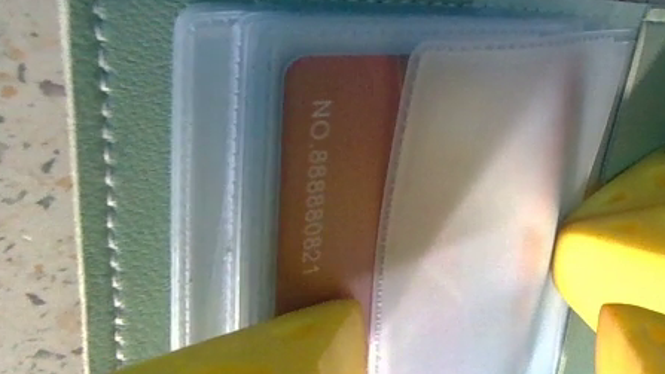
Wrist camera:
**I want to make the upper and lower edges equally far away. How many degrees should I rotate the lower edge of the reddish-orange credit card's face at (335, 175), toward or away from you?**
turn it toward me by 25 deg

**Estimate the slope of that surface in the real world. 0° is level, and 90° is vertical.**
1 deg

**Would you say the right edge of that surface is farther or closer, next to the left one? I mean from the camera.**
farther

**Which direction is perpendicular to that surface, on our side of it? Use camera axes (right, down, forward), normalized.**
(0.37, 0.41, -0.83)

